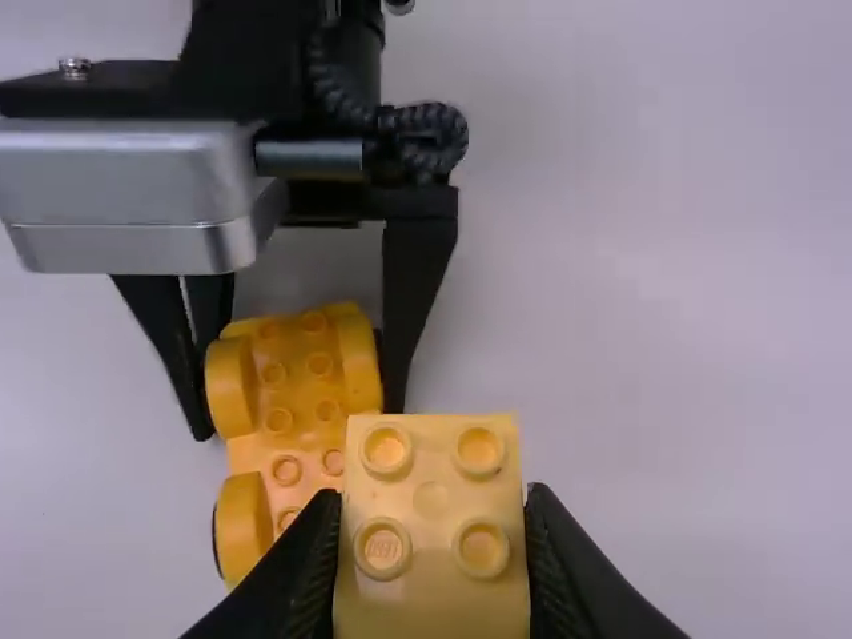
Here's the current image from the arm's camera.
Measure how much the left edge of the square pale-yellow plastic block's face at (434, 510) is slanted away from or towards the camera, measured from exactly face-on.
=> Towards by 2 degrees
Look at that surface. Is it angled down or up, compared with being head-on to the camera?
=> Up
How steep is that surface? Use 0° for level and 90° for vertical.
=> 6 degrees
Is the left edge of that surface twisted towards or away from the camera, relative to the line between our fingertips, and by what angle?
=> Towards by 2 degrees
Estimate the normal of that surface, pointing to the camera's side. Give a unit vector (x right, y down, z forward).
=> [0.01, -0.49, -0.87]
